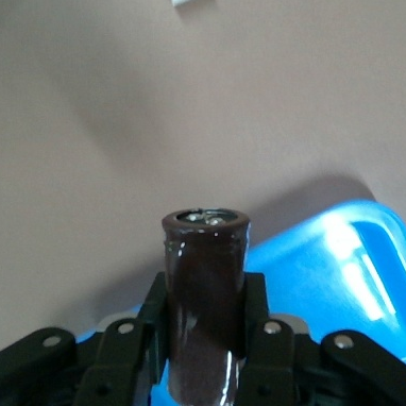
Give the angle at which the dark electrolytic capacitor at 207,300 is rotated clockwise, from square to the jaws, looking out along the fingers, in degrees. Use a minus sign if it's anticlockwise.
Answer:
5
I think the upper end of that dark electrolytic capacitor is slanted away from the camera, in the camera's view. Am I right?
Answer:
No
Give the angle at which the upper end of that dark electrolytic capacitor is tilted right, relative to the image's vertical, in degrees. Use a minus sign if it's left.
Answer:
3
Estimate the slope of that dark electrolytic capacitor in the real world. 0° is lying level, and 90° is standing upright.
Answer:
9 deg
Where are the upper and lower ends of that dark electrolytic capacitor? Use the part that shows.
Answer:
212,209 and 200,405
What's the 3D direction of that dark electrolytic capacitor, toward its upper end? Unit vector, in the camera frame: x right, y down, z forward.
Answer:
[0.06, -0.99, -0.15]
